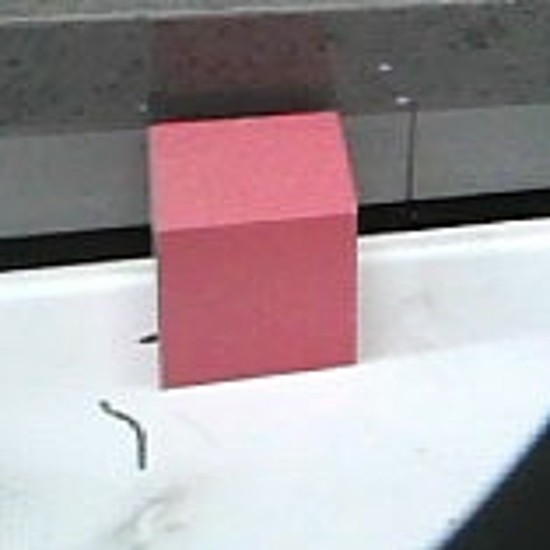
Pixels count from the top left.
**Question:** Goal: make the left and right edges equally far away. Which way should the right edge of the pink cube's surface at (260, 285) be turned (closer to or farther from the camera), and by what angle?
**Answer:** Turn it 7° closer to the camera

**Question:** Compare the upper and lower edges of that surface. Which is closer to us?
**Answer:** Upper

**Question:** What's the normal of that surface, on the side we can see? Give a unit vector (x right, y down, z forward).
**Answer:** x=0.10, y=0.60, z=-0.79

